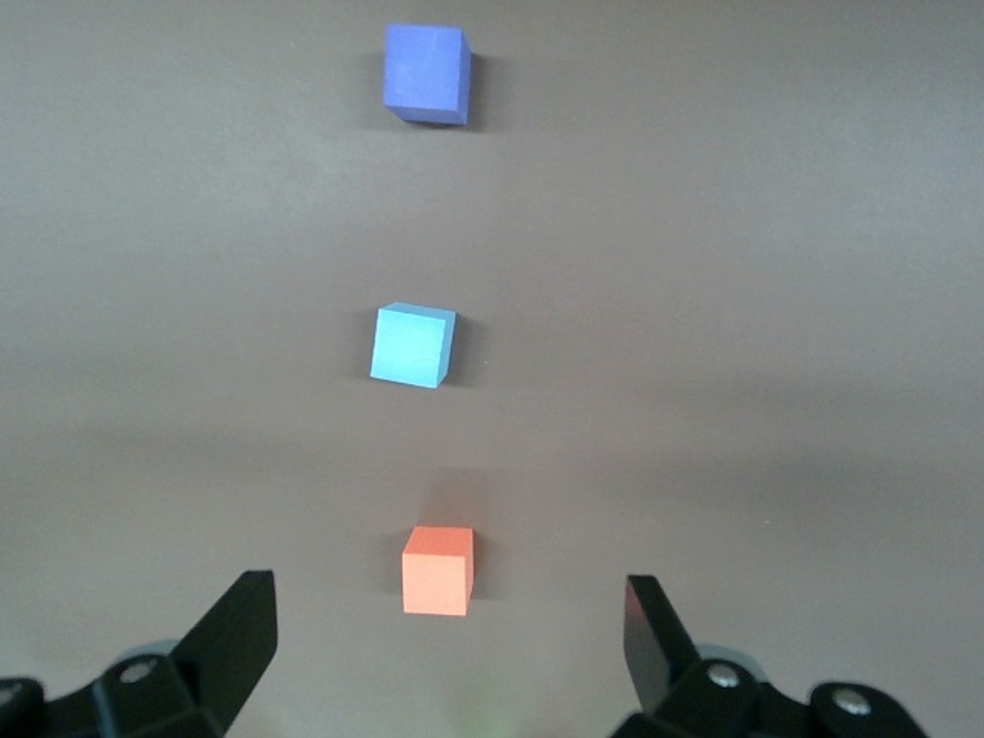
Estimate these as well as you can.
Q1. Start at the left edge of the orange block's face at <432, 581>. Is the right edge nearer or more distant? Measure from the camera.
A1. Nearer

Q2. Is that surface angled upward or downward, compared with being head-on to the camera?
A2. Downward

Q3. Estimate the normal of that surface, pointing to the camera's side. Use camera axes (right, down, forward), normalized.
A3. (-0.07, 0.18, -0.98)

